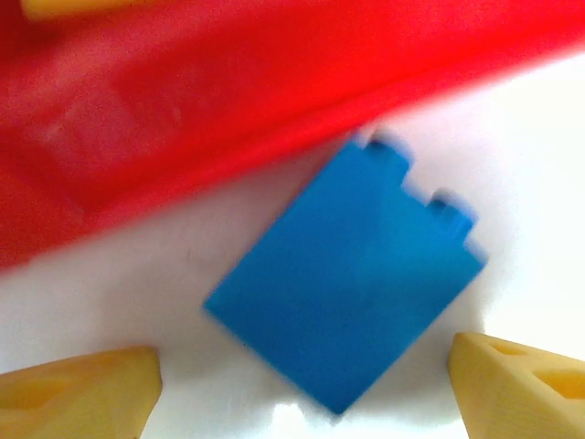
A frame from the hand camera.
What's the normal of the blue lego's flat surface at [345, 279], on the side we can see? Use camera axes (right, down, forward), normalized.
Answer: x=0.04, y=0.10, z=-0.99
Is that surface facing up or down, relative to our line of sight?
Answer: Down
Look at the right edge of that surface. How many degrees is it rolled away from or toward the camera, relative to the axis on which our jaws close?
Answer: Away by 3°
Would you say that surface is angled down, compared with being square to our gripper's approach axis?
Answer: No
